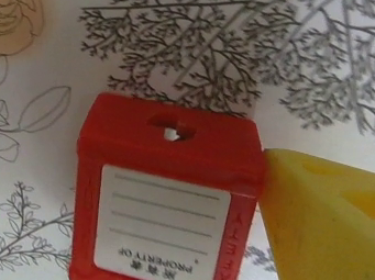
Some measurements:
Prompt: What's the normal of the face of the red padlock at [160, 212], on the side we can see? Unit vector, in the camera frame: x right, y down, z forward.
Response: x=-0.07, y=0.54, z=-0.84

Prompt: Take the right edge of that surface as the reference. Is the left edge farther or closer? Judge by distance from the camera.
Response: farther

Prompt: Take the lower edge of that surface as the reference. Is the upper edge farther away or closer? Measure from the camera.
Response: closer

